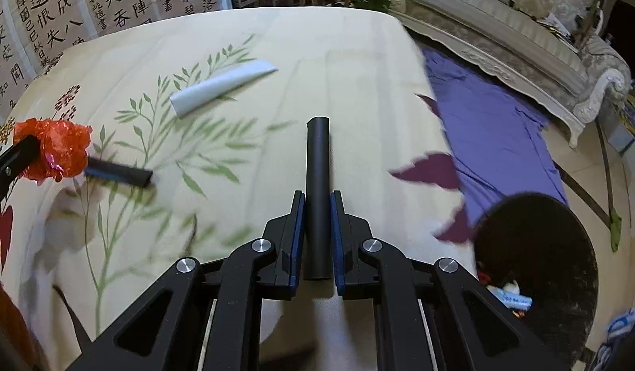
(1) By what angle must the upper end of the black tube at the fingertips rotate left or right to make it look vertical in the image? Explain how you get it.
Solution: Ends: upper (318, 117); lower (318, 280)
Result: 0°
